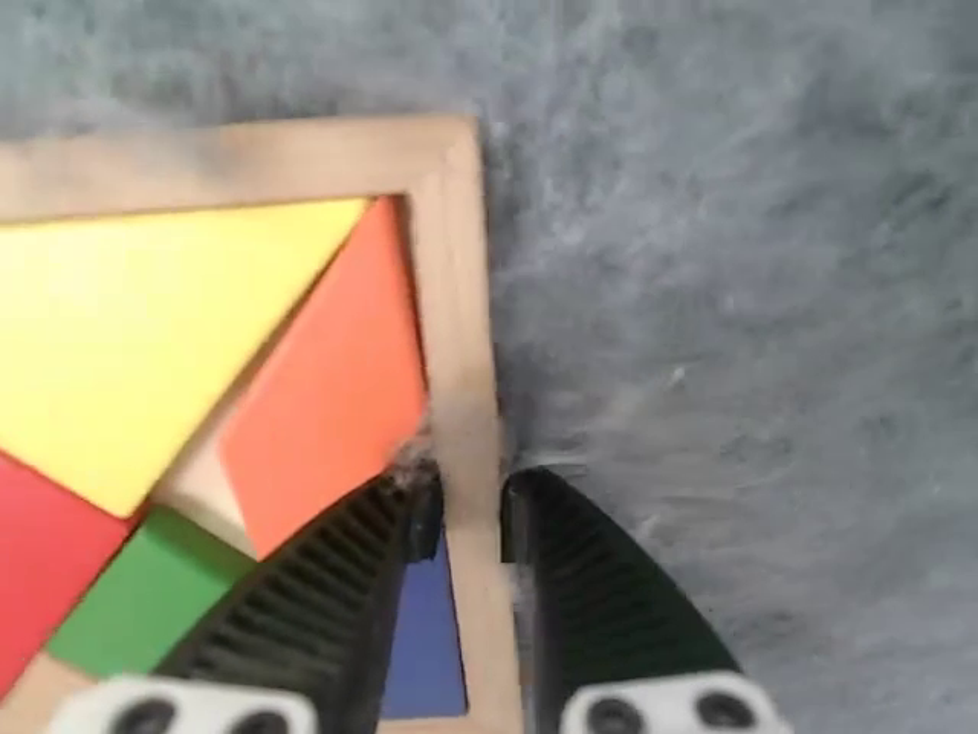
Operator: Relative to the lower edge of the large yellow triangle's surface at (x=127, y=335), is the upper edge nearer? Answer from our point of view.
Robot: yes
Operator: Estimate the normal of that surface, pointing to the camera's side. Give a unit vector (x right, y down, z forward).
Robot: (-0.01, 0.43, -0.90)
